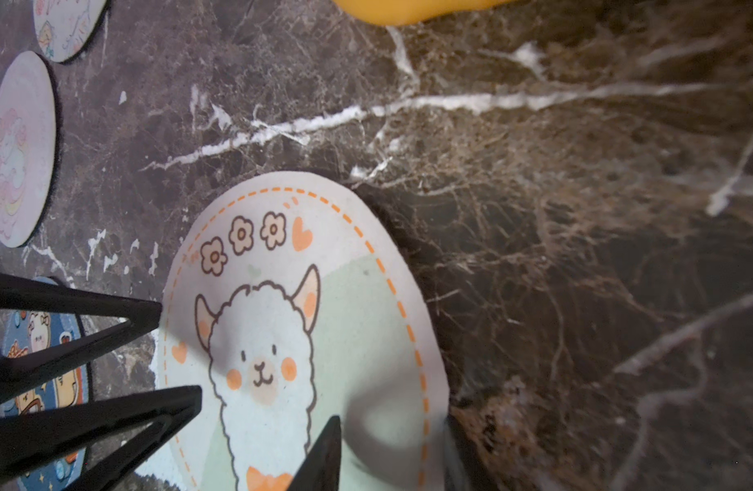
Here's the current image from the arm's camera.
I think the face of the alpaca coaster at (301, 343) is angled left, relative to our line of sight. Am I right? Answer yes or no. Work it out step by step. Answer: Normal (right, down, forward): (-0.46, -0.04, -0.89)
Result: yes
